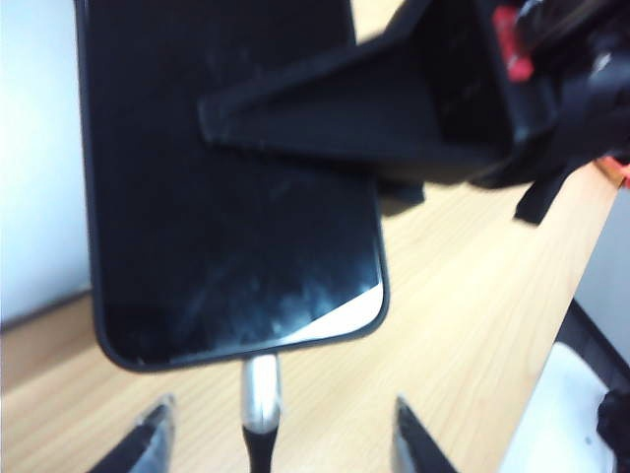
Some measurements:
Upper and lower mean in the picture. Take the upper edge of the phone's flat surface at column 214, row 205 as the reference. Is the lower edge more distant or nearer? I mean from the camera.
nearer
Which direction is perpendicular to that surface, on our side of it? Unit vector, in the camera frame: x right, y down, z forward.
x=0.30, y=-0.17, z=-0.94
